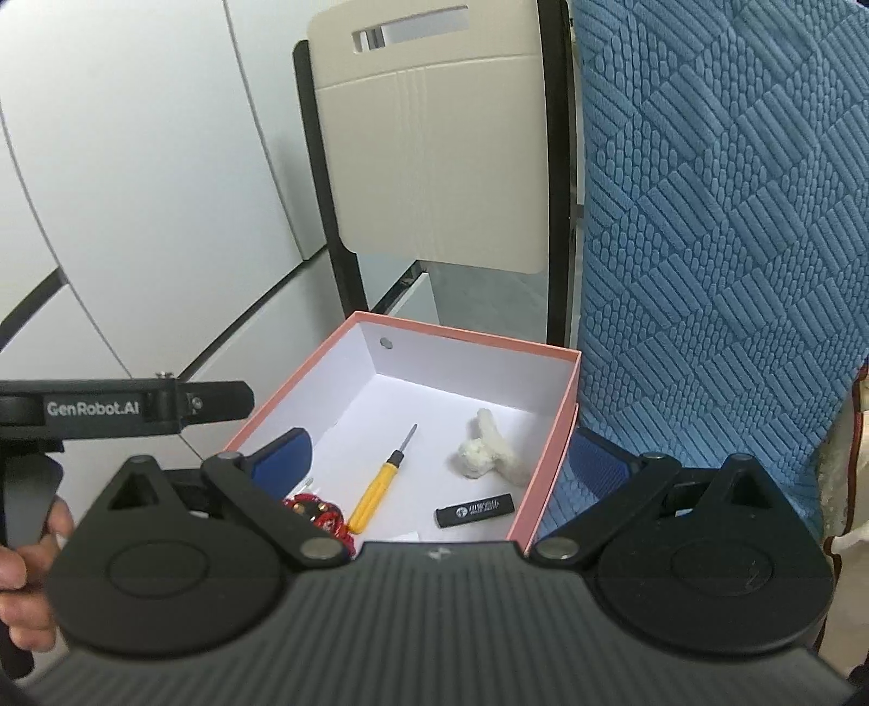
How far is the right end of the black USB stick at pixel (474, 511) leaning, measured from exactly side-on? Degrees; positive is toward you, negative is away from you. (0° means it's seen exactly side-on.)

1

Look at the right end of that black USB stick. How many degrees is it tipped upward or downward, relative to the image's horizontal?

Upward by 12 degrees

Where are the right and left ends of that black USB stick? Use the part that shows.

(513, 502) and (435, 519)

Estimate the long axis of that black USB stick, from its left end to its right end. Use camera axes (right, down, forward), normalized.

x=0.97, y=-0.22, z=-0.03

